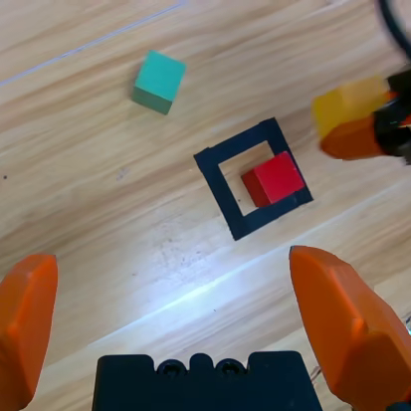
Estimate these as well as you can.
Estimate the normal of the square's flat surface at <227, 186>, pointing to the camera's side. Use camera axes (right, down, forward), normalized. [0.23, -0.10, -0.97]
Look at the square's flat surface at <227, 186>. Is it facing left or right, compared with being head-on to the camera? right
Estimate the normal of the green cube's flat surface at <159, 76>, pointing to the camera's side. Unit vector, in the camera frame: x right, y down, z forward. [0.22, -0.10, -0.97]
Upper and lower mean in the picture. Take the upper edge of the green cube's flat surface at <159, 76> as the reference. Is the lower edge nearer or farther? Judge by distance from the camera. nearer
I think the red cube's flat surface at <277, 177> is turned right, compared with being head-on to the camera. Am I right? yes
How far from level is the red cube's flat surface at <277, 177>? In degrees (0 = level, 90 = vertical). 3°
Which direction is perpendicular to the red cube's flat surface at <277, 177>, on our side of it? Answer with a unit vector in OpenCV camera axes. [0.23, -0.05, -0.97]
